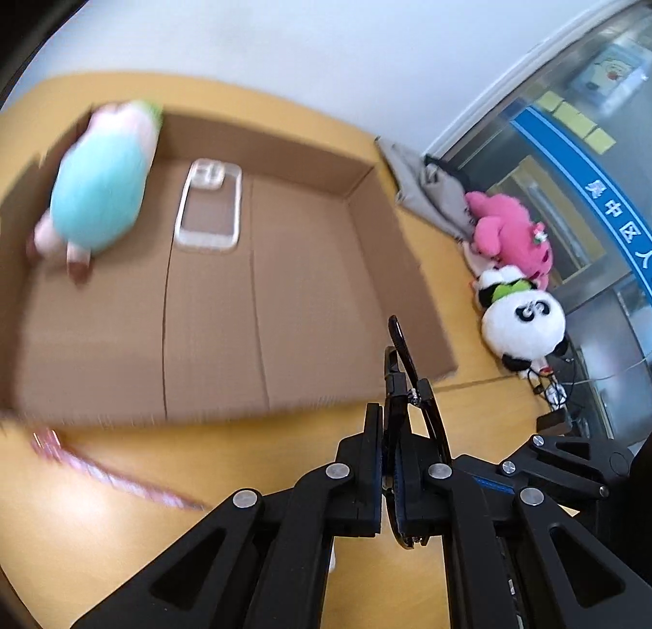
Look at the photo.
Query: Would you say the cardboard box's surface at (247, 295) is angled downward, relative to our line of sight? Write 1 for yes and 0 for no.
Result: 0
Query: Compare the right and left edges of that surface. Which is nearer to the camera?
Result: the left edge
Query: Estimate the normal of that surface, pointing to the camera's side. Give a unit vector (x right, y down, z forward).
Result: [0.47, -0.49, -0.74]
